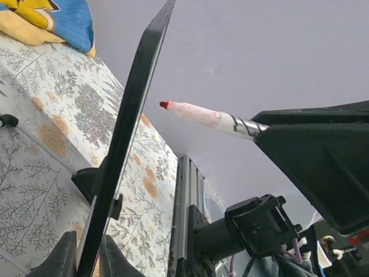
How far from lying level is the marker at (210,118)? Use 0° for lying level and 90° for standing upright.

33 degrees.

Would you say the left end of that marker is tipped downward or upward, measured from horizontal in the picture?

Upward.

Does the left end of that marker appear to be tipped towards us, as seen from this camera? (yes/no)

Yes.

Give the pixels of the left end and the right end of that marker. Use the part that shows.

(160,102) and (263,135)

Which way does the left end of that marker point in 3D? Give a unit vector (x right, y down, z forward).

[-0.92, -0.31, -0.23]

